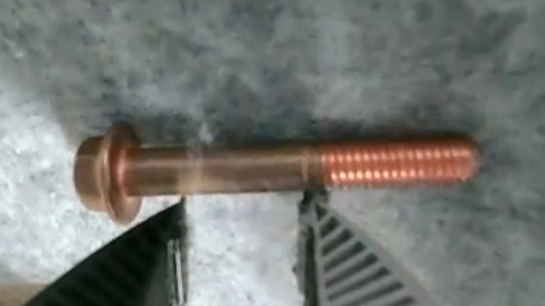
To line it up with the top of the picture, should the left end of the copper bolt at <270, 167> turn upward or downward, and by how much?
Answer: turn it up by 3 degrees
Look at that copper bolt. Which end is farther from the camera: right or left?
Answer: left
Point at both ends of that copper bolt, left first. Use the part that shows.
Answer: <74, 179> and <480, 156>
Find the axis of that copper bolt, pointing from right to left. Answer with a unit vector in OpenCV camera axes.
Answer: [-0.99, 0.06, 0.16]
